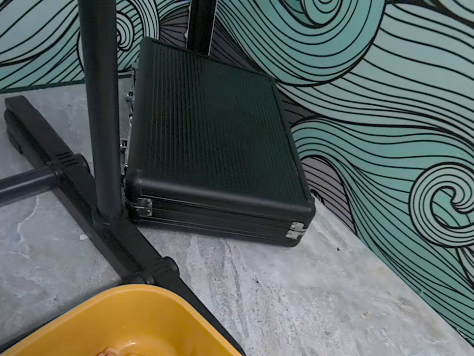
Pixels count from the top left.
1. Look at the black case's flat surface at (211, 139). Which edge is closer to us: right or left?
left
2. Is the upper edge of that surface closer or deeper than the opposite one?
deeper
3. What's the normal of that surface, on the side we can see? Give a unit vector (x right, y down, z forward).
(0.27, -0.77, -0.58)
